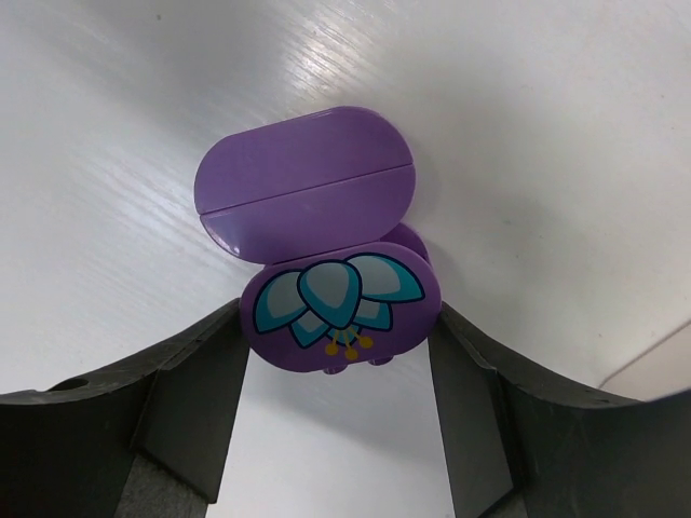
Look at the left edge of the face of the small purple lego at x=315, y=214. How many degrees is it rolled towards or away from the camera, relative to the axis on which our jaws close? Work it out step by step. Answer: Normal (right, down, forward): [-0.05, 0.34, -0.94]
Line between the fingertips: [1.00, 0.00, -0.03]
Result: 1 degree away from the camera
